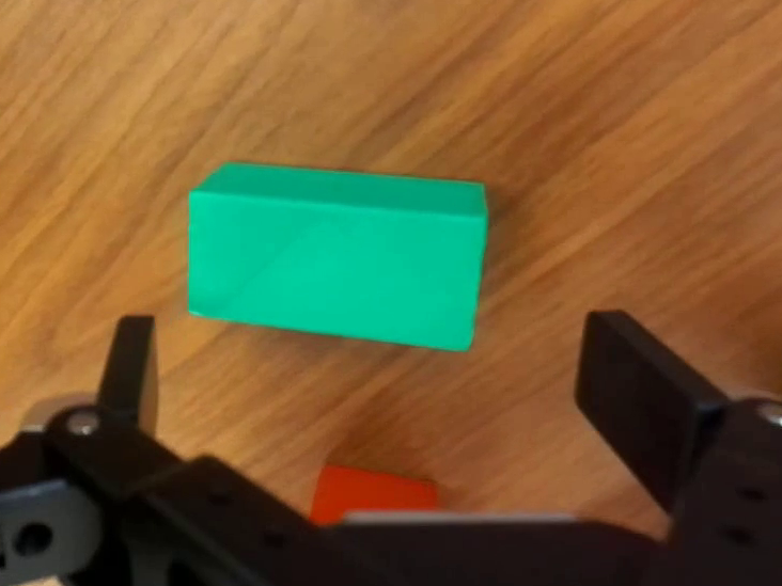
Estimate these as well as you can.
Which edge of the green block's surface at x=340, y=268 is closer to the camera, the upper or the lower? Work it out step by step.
Normal (right, down, forward): [-0.06, 0.35, -0.93]
Result: The upper edge.
